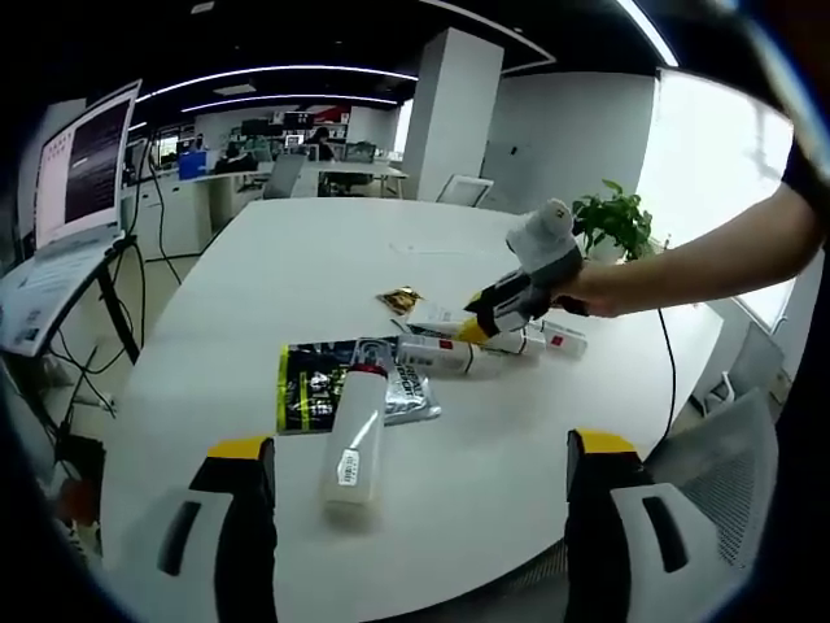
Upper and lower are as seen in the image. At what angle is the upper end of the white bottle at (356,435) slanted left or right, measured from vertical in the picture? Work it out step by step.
Ends: upper (369,364); lower (346,505)
Result: Right by 9 deg.

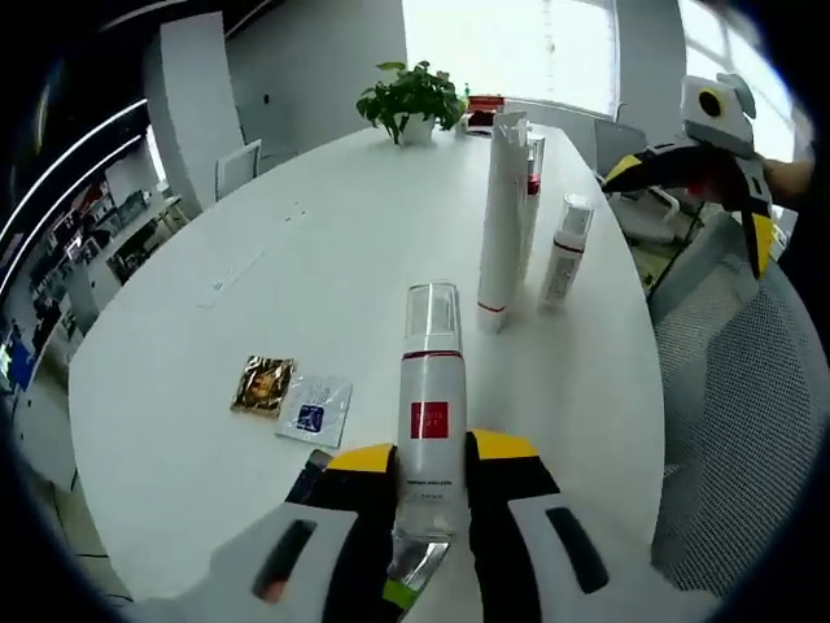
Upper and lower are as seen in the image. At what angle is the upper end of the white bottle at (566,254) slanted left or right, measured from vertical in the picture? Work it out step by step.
Ends: upper (580,196); lower (548,311)
Result: Right by 16 deg.

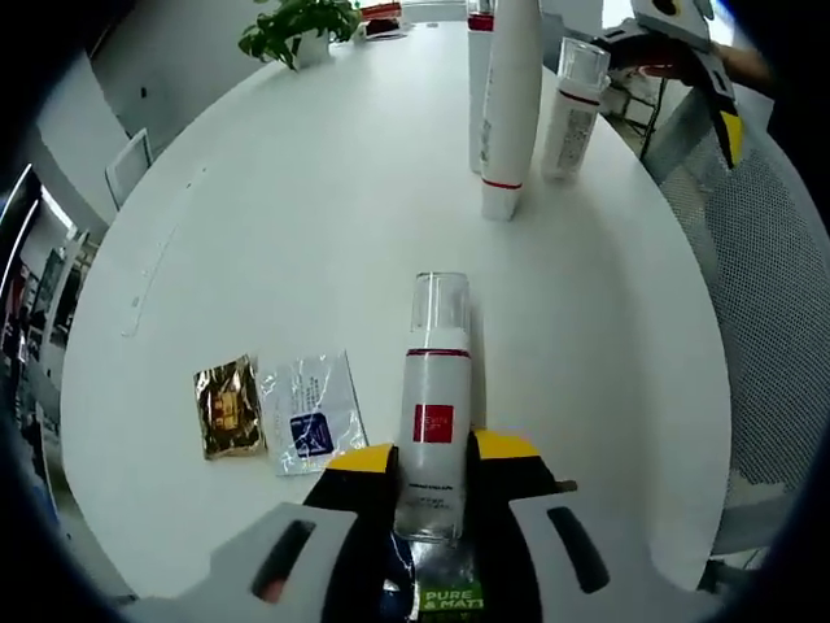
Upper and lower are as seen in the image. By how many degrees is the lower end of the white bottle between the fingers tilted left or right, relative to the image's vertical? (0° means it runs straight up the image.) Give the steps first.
Ends: lower (429,540); upper (439,273)
Result: Left by 2 deg.

